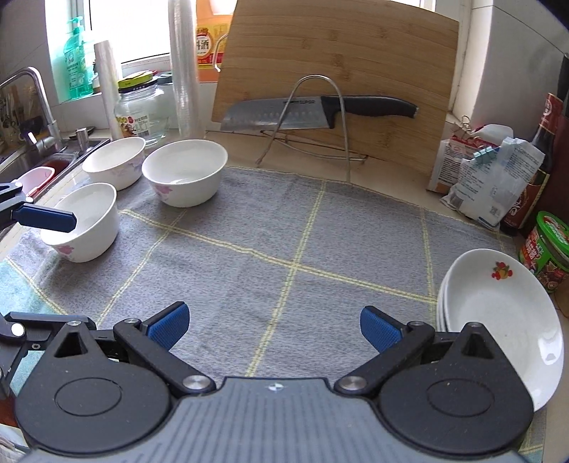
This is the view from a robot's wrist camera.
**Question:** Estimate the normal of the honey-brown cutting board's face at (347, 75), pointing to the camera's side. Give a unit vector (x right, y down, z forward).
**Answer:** [-0.34, 0.30, -0.89]

